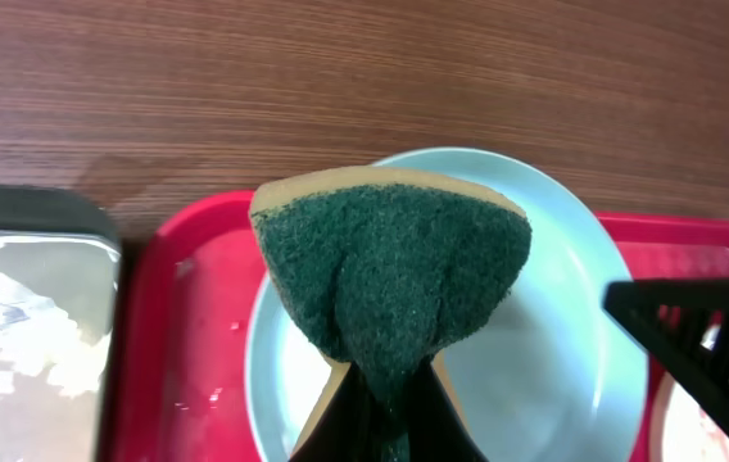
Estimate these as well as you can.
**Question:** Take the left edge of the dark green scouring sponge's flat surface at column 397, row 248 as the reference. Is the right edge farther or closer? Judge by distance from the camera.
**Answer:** Farther

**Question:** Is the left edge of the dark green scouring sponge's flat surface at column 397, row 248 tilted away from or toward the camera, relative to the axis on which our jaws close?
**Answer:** Toward

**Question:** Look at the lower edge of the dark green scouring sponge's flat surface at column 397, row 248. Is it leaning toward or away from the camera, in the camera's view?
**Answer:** Away

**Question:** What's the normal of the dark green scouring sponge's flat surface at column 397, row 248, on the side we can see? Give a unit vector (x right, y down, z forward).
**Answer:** x=0.09, y=0.12, z=-0.99

